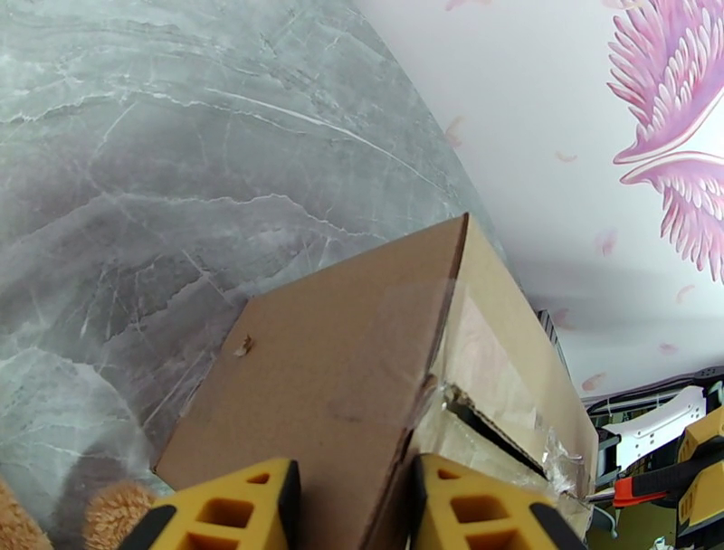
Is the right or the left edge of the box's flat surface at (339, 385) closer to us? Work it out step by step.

Normal (right, down, forward): [-0.65, -0.63, -0.42]
Result: Right

